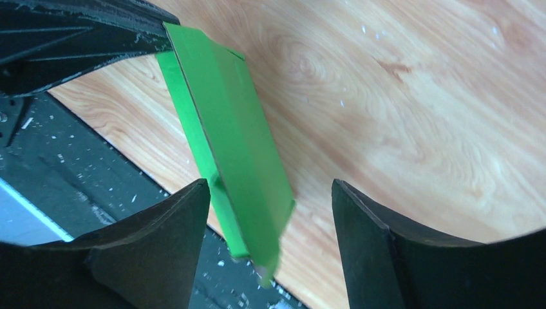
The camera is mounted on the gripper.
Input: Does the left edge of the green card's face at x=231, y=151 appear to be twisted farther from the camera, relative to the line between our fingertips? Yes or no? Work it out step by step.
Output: Normal (right, down, forward): [0.80, -0.20, -0.57]
Line between the fingertips: [1.00, -0.01, -0.01]
Result: No
